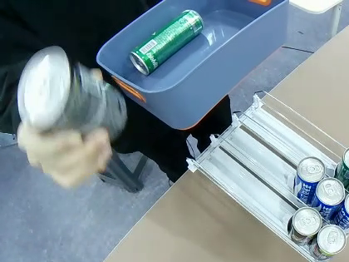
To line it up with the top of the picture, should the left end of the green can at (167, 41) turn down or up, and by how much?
turn it 38 deg up
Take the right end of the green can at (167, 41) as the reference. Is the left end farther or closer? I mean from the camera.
closer
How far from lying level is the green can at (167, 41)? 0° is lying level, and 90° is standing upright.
2 deg
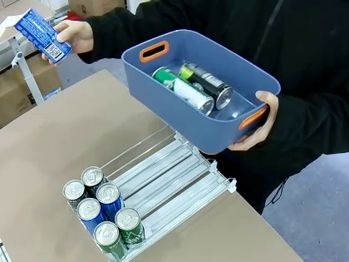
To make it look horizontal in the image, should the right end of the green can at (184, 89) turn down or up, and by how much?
turn it 35 deg up
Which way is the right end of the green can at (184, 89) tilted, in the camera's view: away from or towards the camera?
towards
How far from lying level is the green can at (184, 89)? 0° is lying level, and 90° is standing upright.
1 deg
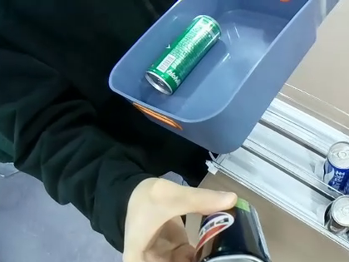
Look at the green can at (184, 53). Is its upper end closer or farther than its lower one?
farther
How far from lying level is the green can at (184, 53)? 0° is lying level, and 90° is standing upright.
1 deg
